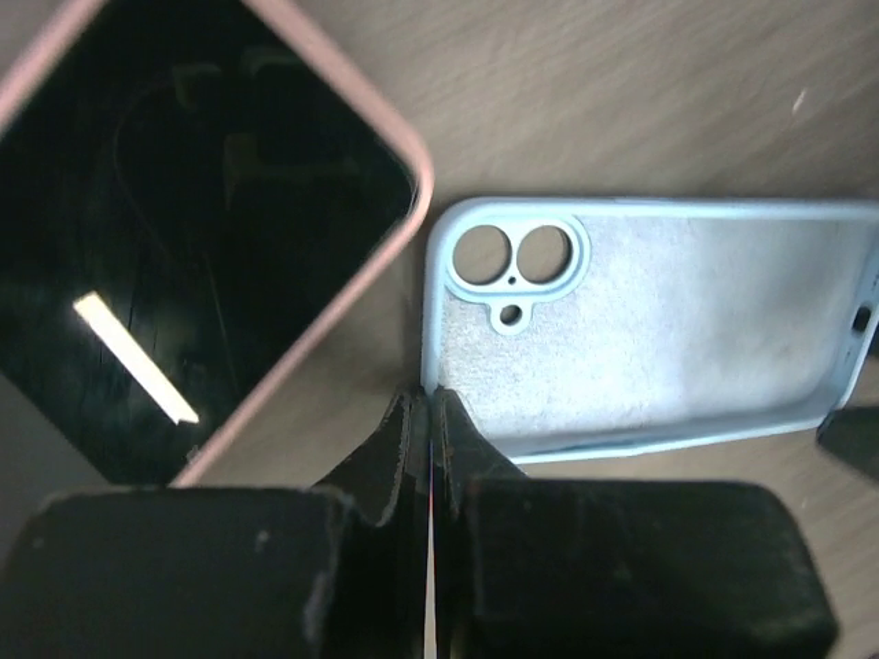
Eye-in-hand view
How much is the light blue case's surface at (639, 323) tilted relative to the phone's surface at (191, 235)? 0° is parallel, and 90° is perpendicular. 1°
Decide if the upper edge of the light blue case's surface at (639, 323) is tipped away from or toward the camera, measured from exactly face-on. toward
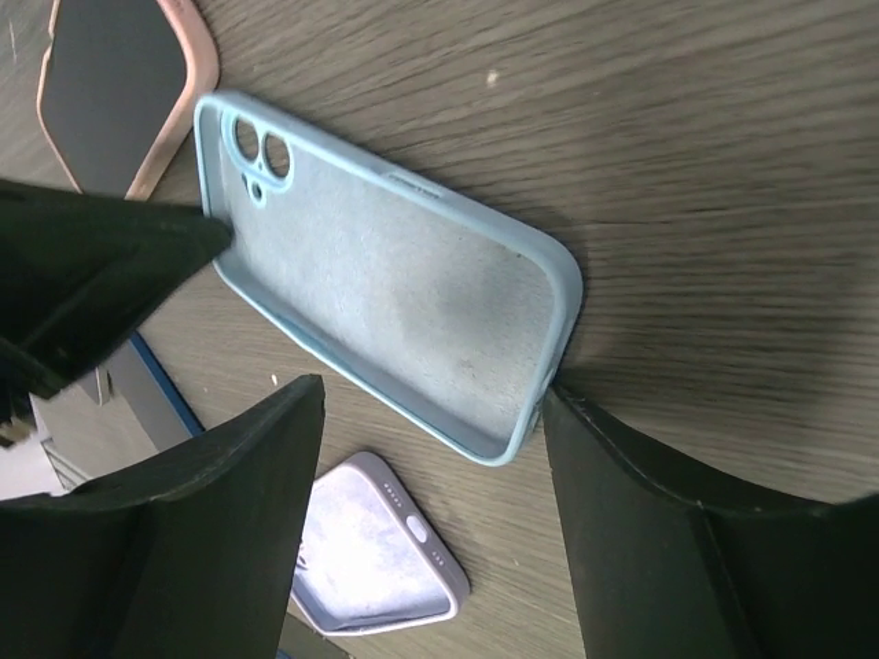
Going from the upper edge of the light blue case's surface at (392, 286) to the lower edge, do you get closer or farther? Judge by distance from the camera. farther
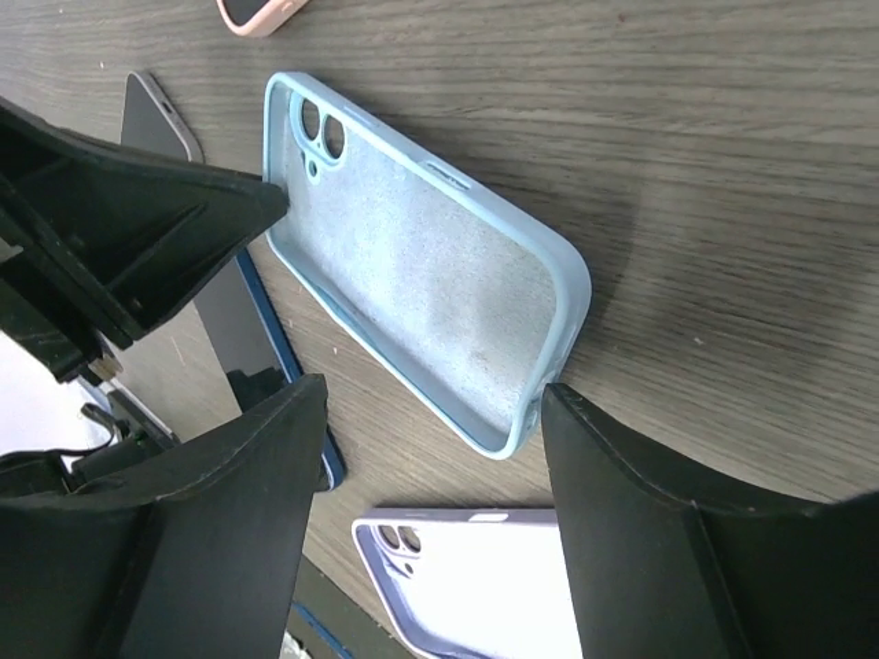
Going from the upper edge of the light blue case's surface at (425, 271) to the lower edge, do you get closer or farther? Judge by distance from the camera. farther
